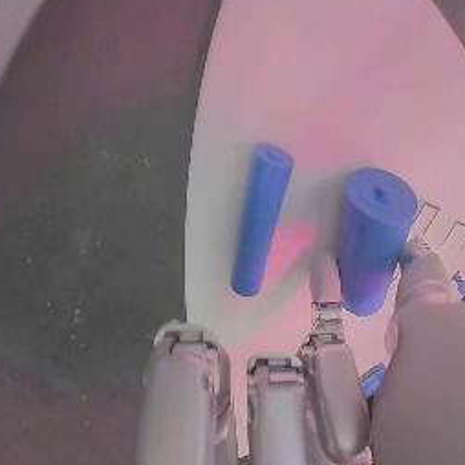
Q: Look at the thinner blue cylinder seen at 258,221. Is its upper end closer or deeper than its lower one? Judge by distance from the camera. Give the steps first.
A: Ends: upper 276,146; lower 245,296
Axis, lower to upper (right, down, forward): [0.14, -0.83, -0.54]
Result: closer
